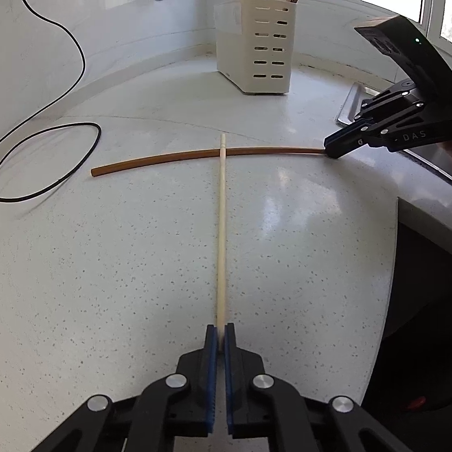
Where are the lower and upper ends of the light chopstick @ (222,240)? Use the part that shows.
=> (221,348) and (223,133)
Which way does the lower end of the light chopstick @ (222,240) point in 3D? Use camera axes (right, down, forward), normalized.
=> x=0.00, y=0.76, z=-0.65
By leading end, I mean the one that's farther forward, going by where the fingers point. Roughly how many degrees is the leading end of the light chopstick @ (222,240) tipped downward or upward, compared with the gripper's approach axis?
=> 45 deg up.
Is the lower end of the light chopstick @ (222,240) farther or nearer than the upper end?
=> Nearer.
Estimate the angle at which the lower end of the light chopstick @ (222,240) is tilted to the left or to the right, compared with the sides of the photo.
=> 1 deg left.
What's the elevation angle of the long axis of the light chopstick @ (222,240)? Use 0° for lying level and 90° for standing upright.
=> 1 deg.
